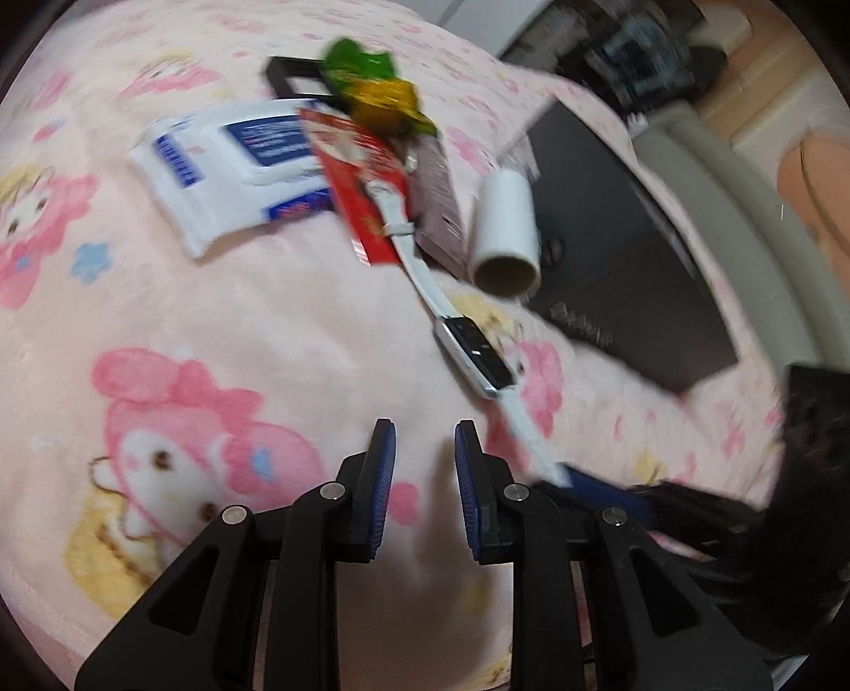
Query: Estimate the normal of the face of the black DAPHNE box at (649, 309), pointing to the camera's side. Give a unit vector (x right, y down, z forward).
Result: [-0.08, 0.85, -0.53]
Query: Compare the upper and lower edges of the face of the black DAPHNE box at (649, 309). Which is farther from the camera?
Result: Lower
